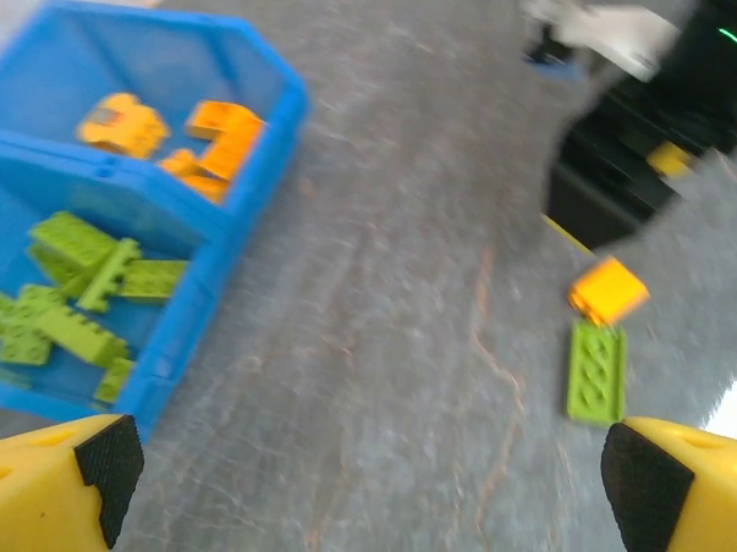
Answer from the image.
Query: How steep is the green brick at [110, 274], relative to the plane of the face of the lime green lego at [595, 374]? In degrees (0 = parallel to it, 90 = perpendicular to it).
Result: 1 degree
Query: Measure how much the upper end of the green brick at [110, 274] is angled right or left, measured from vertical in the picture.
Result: 33 degrees right
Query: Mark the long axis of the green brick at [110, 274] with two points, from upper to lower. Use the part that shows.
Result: [133, 240] and [86, 311]
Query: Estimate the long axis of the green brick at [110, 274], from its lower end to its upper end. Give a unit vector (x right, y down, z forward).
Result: [0.40, -0.87, 0.31]
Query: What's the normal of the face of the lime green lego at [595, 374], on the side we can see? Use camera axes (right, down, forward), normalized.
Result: [-0.11, -0.39, -0.91]
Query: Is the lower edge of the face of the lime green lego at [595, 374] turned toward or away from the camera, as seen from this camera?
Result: Toward the camera
